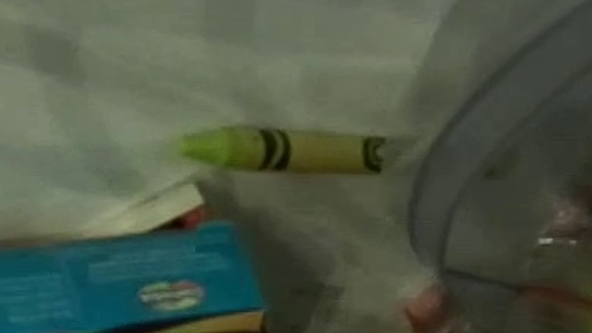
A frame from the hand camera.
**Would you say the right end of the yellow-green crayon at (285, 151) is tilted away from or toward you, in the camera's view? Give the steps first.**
Ends: right (388, 155); left (181, 146)
Axis, left to right (right, down, forward): (0.81, 0.02, 0.59)
Result: Away

